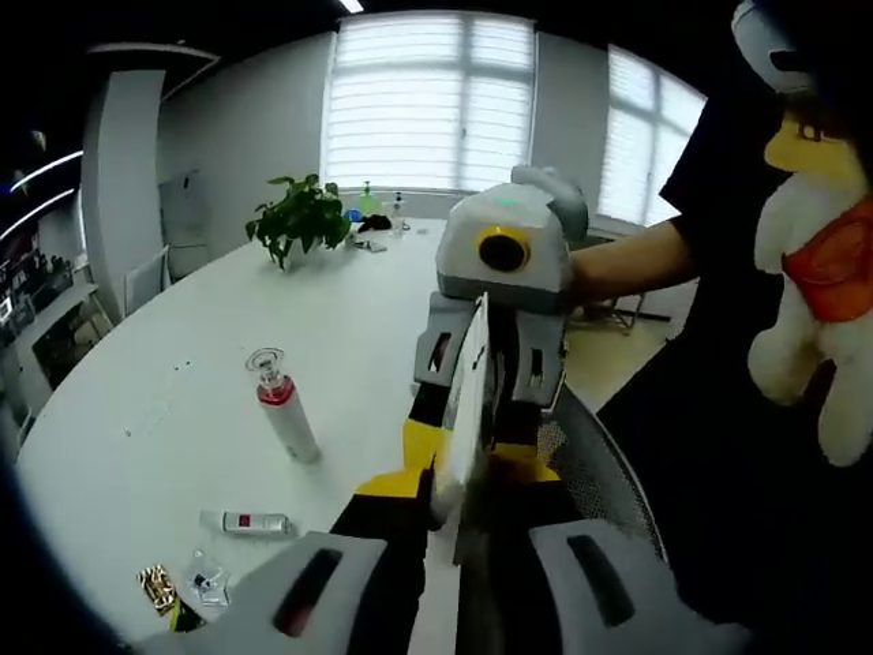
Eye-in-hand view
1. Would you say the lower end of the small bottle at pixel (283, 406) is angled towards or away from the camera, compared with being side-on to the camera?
away from the camera
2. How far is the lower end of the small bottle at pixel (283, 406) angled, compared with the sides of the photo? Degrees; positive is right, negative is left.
23
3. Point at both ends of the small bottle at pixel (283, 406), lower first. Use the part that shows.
(310, 462) and (261, 348)
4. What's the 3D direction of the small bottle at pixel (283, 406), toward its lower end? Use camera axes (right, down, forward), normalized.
(0.01, 0.89, 0.47)
